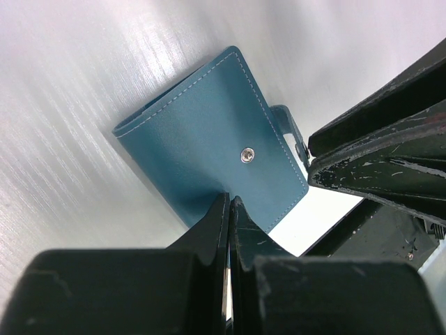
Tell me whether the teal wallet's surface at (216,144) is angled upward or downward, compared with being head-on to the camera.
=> downward
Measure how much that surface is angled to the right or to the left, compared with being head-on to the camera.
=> to the right by 25°
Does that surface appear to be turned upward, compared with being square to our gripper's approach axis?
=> yes
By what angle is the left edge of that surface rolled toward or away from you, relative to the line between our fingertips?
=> toward me by 28°
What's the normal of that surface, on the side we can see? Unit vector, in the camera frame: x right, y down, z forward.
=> (0.45, 0.23, -0.87)
